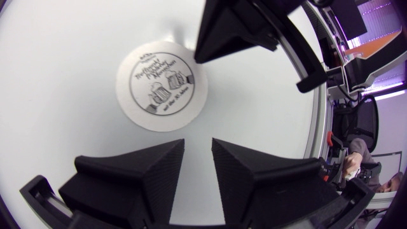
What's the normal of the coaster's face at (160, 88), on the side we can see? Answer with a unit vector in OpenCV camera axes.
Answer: x=0.41, y=-0.08, z=-0.91
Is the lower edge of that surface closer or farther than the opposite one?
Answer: closer
